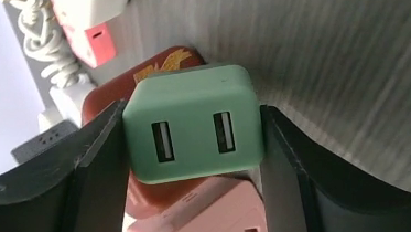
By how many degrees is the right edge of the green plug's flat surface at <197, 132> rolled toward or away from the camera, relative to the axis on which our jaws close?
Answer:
Away from the camera by 2 deg
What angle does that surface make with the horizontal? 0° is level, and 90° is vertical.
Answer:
61 deg
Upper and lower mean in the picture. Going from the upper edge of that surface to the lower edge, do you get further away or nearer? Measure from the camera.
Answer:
Further away
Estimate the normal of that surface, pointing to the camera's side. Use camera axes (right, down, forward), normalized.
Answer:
[0.03, 0.29, -0.96]
